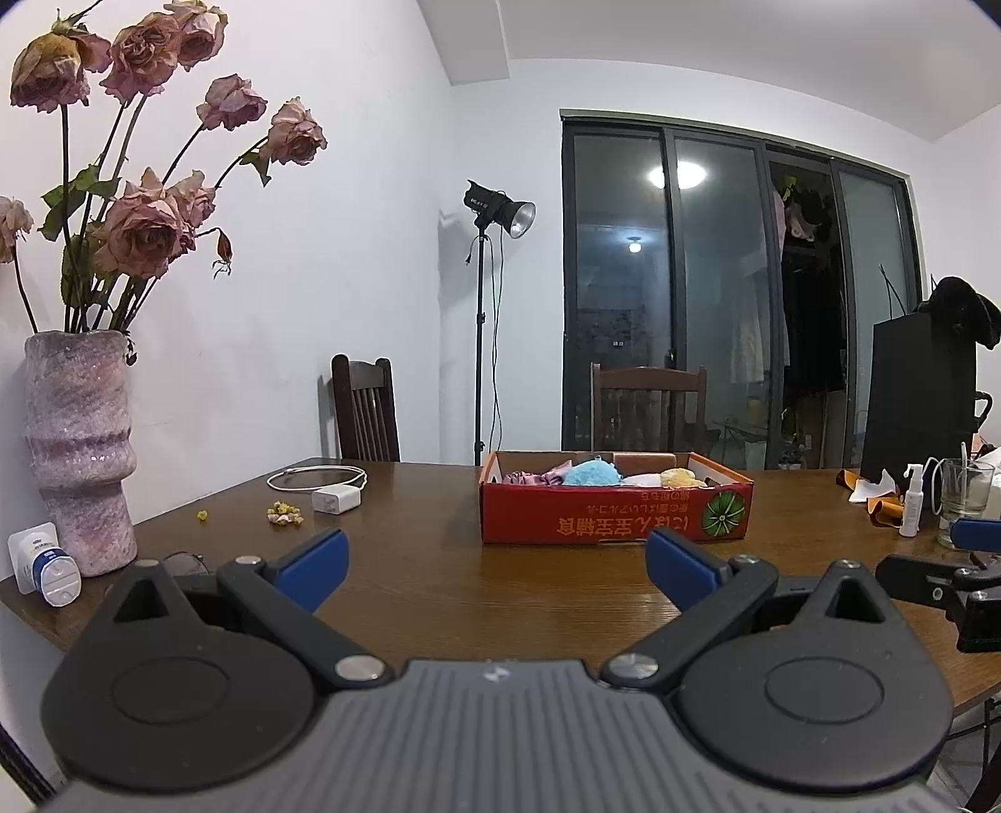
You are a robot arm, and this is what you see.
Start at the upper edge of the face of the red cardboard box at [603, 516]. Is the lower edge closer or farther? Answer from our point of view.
Farther
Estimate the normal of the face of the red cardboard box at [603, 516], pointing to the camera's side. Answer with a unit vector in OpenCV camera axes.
x=-0.05, y=0.12, z=-0.99
